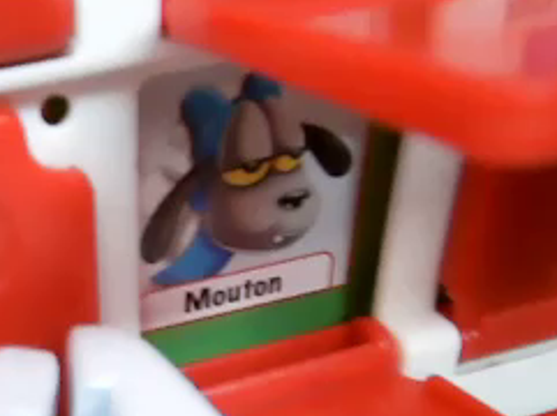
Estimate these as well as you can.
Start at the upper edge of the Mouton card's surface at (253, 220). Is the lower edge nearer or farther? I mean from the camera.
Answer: farther
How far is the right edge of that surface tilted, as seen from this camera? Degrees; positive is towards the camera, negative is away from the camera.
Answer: -33
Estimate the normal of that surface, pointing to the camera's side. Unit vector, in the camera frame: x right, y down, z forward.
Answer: [0.51, 0.41, -0.75]
